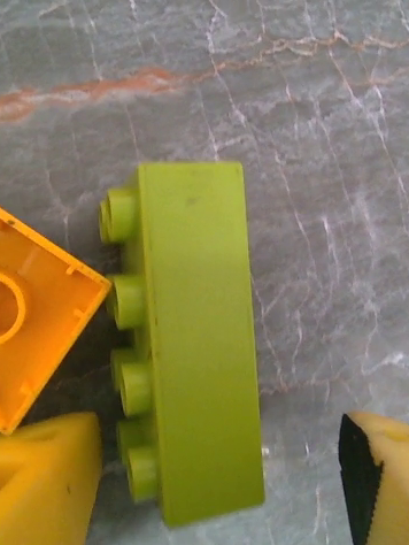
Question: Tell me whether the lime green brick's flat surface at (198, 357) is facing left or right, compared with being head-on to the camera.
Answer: Right.

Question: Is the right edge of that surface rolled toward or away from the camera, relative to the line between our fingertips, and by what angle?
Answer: Away from the camera by 16°.

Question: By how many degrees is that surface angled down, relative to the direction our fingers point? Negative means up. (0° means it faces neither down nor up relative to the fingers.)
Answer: -24

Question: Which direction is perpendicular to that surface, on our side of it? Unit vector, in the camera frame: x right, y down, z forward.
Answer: x=0.25, y=0.04, z=-0.97

